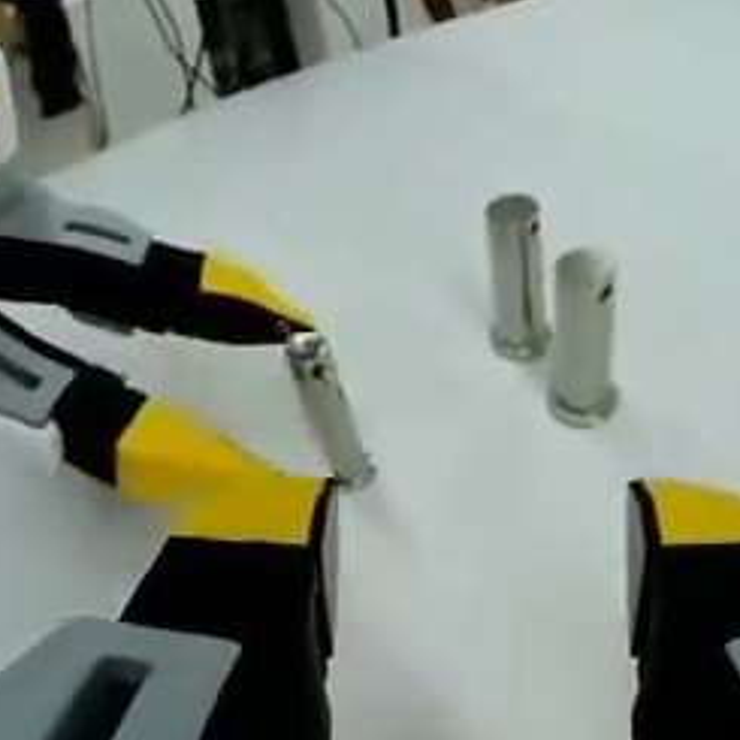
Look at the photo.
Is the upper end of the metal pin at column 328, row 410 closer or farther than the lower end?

closer

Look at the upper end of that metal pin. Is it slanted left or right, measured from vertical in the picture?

left

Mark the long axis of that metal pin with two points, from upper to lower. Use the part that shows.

column 300, row 333 and column 358, row 486

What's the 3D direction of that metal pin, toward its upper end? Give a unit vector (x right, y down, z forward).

(-0.19, -0.69, -0.69)

